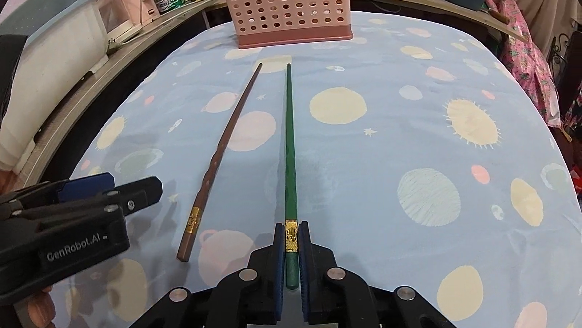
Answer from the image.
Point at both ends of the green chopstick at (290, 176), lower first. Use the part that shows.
(293, 289) and (288, 63)
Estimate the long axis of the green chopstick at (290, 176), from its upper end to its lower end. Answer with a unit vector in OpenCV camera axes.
[0.02, 0.73, -0.68]
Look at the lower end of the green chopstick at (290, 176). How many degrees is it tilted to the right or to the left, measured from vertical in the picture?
1° right
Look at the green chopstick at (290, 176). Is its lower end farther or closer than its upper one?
Closer
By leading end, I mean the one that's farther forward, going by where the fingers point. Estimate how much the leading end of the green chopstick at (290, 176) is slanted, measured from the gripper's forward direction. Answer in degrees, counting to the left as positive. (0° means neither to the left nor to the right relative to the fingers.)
2
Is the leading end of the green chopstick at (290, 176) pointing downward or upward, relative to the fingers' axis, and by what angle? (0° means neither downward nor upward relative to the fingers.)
35° up
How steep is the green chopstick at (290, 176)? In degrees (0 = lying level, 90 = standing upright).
5°
